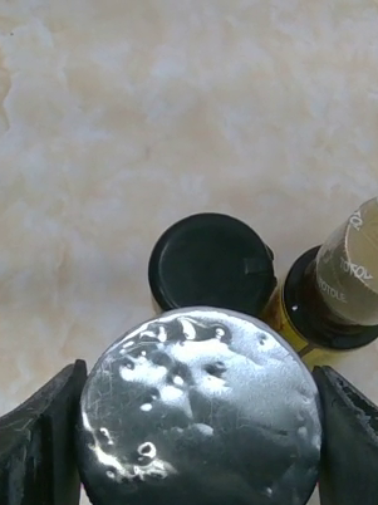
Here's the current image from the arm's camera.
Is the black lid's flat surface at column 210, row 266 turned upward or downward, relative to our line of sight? upward
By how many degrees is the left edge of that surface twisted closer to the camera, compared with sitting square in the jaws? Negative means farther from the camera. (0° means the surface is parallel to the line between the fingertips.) 5
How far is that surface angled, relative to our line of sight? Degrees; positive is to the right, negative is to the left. 5
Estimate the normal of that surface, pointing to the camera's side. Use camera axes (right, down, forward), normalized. [0.05, -0.36, -0.93]
